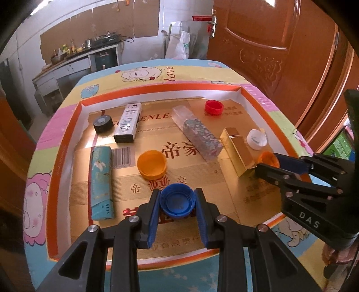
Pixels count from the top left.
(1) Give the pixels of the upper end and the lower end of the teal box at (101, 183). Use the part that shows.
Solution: (103, 145) and (102, 220)
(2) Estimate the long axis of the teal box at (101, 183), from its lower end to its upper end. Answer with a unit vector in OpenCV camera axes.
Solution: (-0.22, -0.80, 0.55)
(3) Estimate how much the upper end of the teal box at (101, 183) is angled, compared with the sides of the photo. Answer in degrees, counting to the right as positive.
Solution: 0
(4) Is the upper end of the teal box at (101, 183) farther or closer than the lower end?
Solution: Farther.
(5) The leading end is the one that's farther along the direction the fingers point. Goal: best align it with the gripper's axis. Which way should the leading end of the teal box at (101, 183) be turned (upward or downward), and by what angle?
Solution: Turn it down by 44 degrees.
